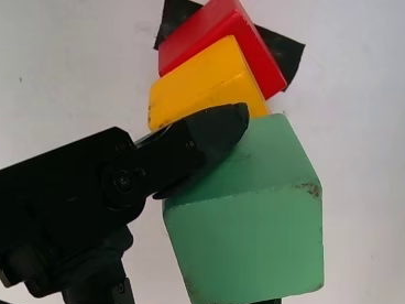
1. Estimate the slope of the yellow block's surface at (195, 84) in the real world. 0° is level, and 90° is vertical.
90°.
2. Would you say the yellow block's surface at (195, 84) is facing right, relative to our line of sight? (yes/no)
No.
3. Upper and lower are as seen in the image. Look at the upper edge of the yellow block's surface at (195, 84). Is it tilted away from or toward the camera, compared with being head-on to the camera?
Away from the camera.
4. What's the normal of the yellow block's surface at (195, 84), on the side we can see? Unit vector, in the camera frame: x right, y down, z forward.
x=-0.49, y=-0.73, z=-0.48
